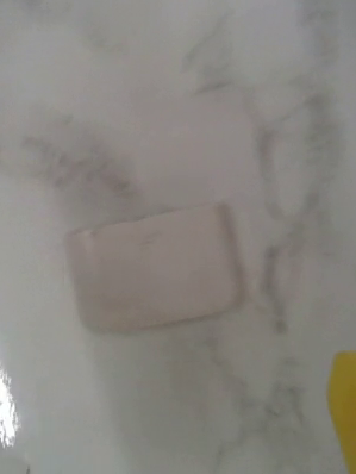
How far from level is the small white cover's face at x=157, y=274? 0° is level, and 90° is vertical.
0°
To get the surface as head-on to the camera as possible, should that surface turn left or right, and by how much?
0°
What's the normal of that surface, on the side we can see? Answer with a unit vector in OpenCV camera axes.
[0.05, 0.06, -1.00]
